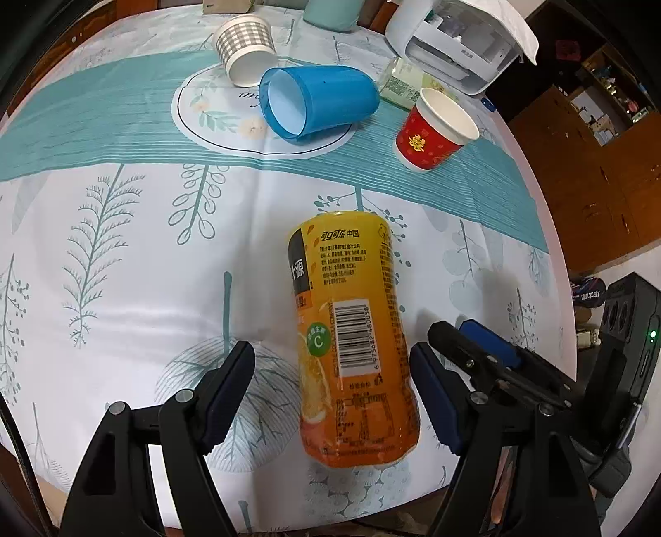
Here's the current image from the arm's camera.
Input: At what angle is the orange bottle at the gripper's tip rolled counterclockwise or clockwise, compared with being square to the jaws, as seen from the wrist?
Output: 8 degrees counterclockwise.
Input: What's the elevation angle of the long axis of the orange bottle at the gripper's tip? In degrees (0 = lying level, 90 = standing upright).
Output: 3 degrees.
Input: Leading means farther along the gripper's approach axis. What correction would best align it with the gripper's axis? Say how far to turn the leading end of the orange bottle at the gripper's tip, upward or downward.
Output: Turn it 57 degrees downward.
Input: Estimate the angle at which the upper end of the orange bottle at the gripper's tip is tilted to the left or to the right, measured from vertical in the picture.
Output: 7 degrees to the left.
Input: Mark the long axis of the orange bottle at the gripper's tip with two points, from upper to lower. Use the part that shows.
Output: x=333, y=213 and x=364, y=466
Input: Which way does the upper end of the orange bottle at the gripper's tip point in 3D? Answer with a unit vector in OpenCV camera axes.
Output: (-0.11, -0.93, 0.34)
